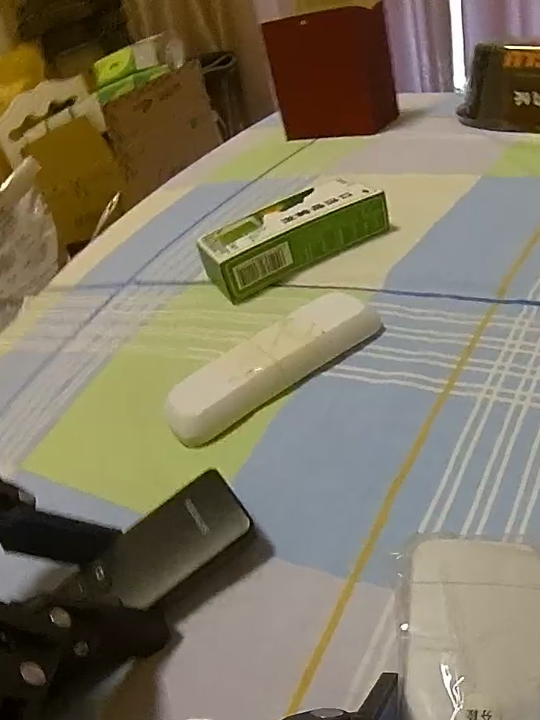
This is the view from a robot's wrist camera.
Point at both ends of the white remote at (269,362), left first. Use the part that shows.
(171,428) and (371,303)
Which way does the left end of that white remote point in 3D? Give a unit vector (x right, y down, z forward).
(-0.84, 0.50, -0.22)
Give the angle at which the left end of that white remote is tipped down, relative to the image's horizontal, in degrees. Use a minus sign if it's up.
32
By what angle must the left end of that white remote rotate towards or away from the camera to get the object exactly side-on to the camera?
Turn it away from the camera by 13°.
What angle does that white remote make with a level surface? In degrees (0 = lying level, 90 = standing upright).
0°.
